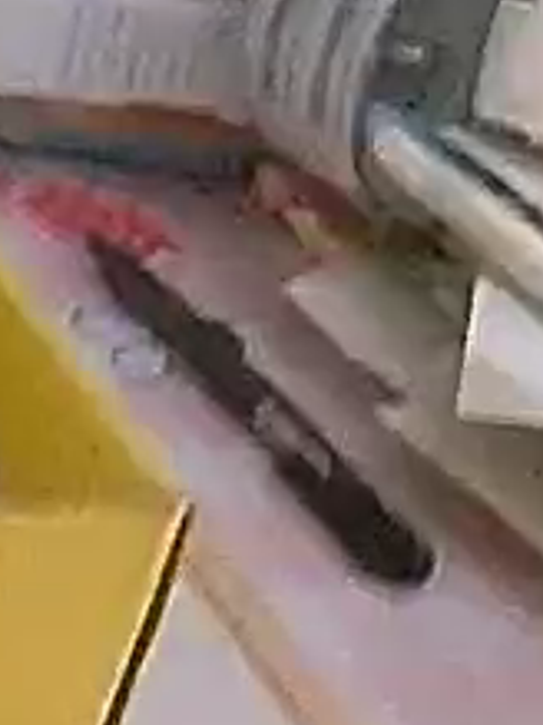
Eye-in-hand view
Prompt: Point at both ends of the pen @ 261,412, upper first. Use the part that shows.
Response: 97,243 and 420,586

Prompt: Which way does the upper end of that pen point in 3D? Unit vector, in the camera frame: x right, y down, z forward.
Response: (-0.54, -0.51, 0.66)

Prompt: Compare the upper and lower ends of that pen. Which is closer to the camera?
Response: the lower end

